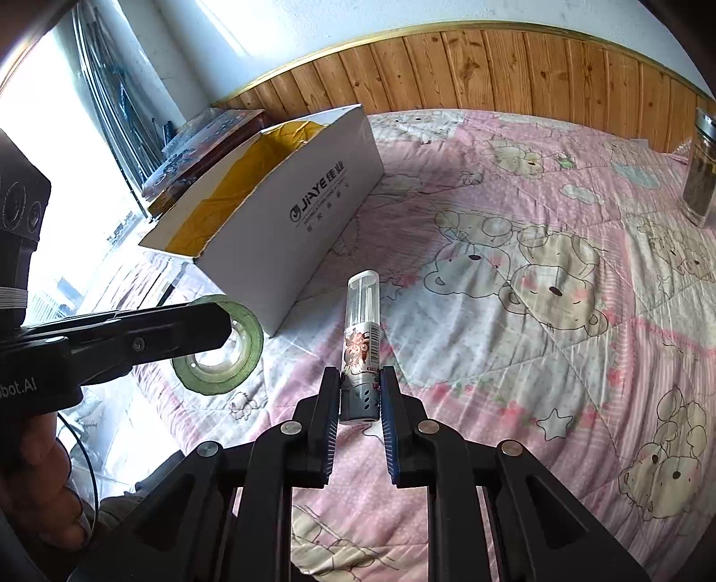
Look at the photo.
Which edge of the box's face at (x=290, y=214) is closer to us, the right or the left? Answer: the left edge
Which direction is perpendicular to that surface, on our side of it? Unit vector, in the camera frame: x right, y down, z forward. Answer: x=0.82, y=0.25, z=-0.52
